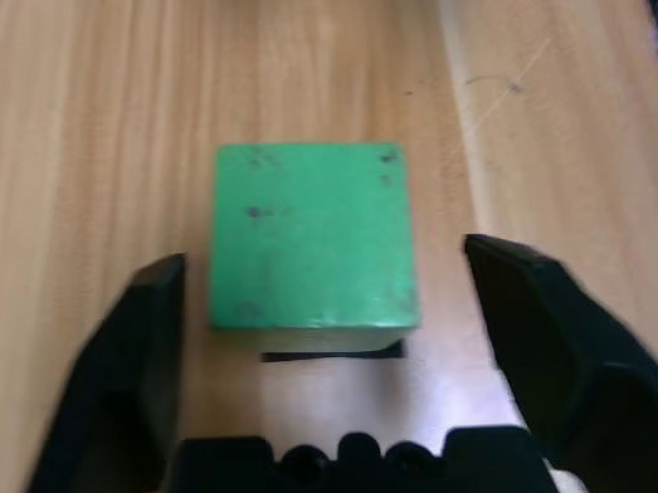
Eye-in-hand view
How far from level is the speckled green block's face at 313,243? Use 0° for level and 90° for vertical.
3 deg

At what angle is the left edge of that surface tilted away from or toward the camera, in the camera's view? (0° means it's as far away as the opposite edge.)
6 deg toward the camera

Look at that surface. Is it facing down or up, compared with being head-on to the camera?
up

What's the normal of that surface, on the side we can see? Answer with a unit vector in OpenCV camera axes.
x=0.14, y=-0.28, z=-0.95

